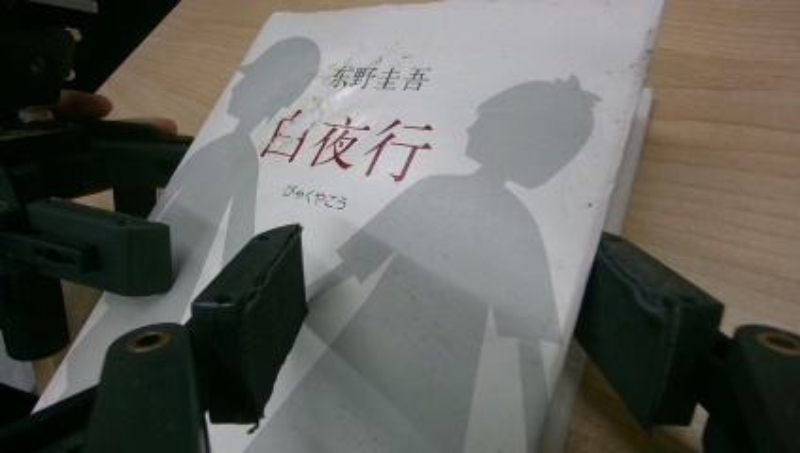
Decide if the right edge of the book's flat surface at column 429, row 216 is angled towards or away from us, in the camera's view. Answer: towards
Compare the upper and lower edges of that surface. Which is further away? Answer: upper
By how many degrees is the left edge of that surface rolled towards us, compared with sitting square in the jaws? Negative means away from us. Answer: -24
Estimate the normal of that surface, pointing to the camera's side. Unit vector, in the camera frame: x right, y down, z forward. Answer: x=-0.40, y=-0.42, z=-0.82
